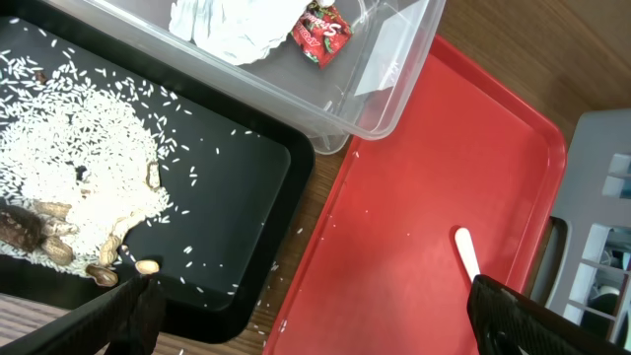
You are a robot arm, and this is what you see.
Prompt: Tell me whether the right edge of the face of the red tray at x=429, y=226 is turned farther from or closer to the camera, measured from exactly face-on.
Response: Farther

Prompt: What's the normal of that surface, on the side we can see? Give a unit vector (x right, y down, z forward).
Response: x=0.34, y=0.03, z=-0.94

